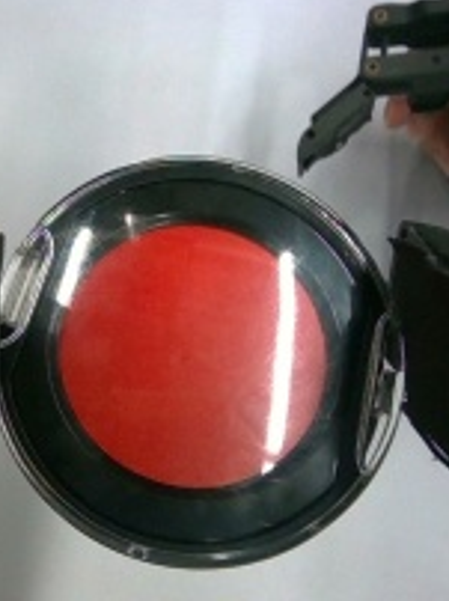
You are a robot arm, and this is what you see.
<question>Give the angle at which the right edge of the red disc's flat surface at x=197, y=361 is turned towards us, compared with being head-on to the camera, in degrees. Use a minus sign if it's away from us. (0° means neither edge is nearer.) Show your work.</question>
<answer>Normal (right, down, forward): x=0.16, y=-0.27, z=-0.95
Result: -7</answer>
